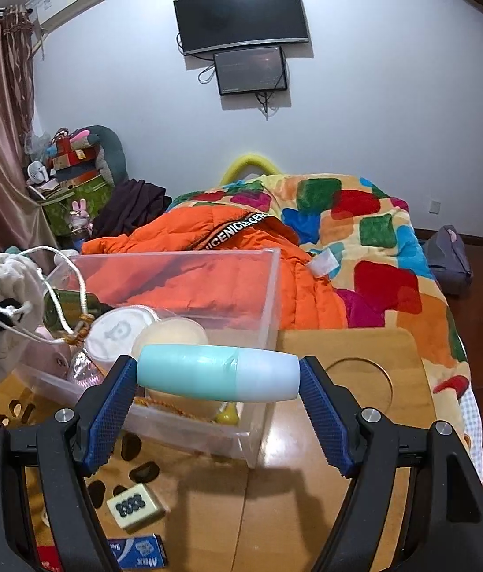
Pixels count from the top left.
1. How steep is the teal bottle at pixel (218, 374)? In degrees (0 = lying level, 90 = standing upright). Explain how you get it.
Ends: right (300, 378); left (135, 364)
Axis, left to right (right, down, forward): [1.00, 0.07, 0.00]
Up: [-0.09, -0.76, -0.64]
Result: 8 degrees
